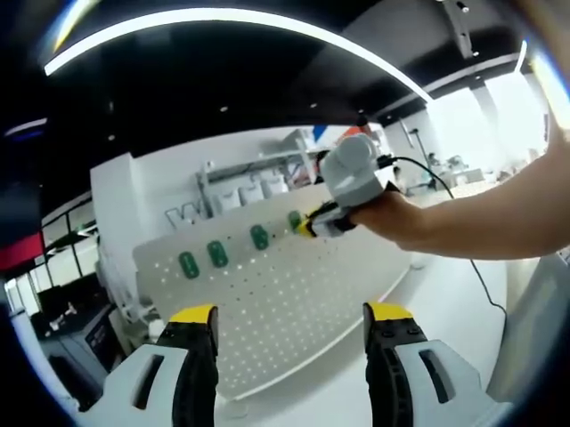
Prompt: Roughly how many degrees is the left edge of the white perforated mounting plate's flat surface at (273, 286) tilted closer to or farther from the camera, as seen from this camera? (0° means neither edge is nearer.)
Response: Closer by 24°.

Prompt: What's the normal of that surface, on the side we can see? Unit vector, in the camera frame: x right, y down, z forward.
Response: (0.45, -0.12, -0.89)

